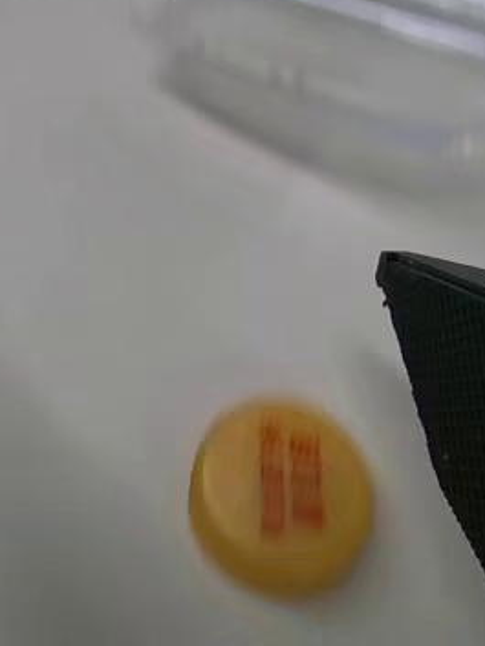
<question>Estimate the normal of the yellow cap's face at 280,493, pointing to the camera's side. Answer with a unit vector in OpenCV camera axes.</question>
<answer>[0.21, -0.44, -0.88]</answer>
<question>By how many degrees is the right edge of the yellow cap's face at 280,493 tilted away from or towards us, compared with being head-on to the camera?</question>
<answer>15 degrees away</answer>
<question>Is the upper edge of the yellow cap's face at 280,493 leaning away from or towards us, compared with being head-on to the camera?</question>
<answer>away</answer>
